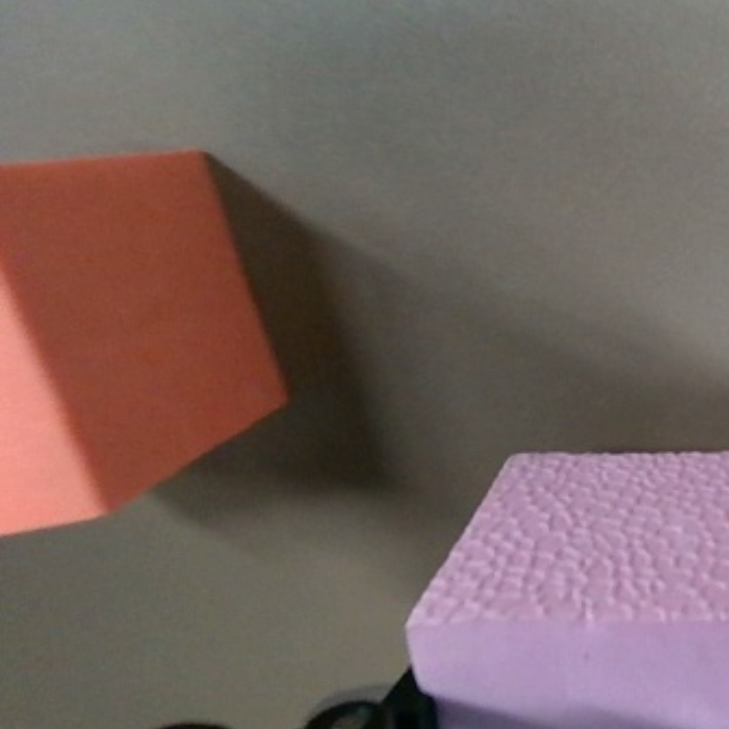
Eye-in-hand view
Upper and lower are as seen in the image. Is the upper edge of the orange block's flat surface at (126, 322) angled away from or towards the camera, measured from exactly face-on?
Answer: Away.
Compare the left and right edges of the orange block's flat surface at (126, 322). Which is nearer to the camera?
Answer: Left.
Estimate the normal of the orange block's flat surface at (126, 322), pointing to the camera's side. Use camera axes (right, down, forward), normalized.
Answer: (0.85, -0.17, -0.51)
